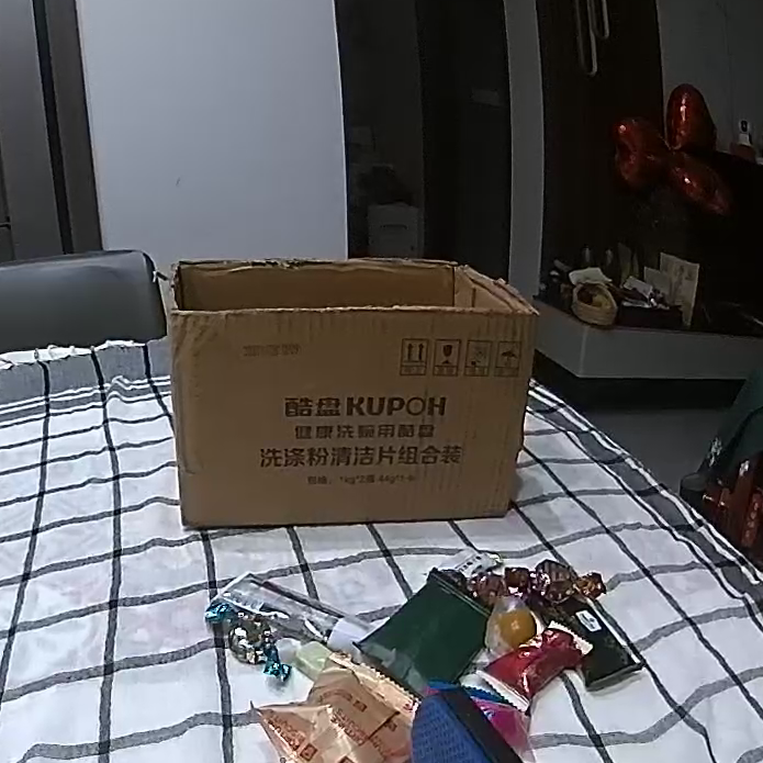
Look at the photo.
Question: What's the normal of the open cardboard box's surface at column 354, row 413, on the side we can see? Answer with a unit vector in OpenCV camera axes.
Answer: (0.23, 0.38, -0.89)

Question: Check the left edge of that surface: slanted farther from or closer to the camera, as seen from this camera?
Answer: Closer

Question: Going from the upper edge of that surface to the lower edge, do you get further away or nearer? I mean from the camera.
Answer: Further away

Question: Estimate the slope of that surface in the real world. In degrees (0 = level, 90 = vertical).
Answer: 88°

